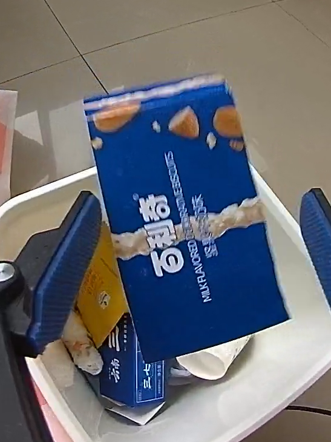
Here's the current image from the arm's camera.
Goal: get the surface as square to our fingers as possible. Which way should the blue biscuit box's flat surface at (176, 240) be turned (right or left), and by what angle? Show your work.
Normal (right, down, forward): [0.04, -0.02, -1.00]
Fingers: [0.08, -0.55, 0.83]
Result: turn it left by 8 deg
